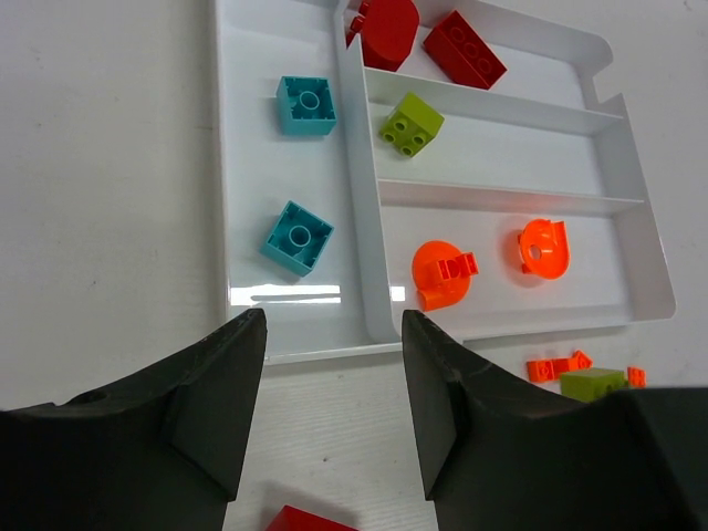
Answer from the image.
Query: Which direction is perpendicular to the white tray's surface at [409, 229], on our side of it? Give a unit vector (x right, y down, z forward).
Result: (0.37, -0.23, -0.90)
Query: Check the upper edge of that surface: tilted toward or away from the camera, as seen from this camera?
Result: away from the camera
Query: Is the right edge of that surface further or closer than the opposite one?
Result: further
